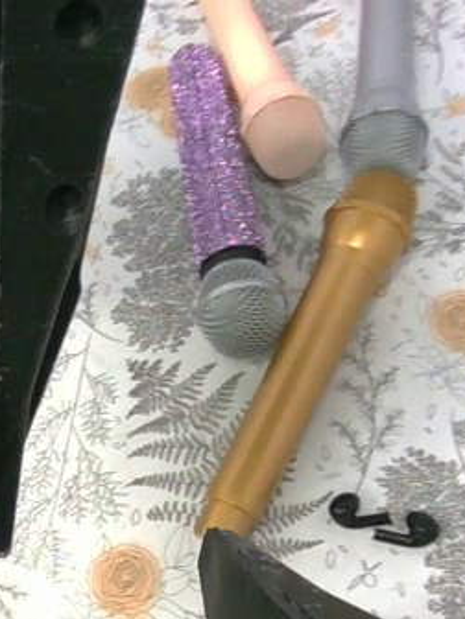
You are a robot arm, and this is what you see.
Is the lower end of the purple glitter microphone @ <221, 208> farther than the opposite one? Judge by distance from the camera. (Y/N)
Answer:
N
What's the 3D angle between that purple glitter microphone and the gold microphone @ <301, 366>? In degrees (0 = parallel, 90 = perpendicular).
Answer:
35 degrees.
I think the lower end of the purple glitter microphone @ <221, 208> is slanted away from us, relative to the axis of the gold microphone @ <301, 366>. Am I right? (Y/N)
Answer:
N
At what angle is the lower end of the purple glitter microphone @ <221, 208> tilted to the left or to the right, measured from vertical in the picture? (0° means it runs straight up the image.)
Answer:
Right by 12 degrees.
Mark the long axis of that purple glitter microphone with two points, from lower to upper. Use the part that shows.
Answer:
<251, 358> and <187, 46>
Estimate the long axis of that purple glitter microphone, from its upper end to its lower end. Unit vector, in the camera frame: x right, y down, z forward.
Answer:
[0.16, 0.79, -0.59]
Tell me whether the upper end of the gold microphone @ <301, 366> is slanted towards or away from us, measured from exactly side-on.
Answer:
Away.
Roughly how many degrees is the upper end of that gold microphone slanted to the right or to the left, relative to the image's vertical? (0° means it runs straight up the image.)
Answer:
Right by 26 degrees.
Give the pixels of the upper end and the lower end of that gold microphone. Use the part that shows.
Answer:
<394, 172> and <216, 542>
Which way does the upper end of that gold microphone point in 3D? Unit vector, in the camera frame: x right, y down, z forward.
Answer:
[0.40, -0.82, 0.41]
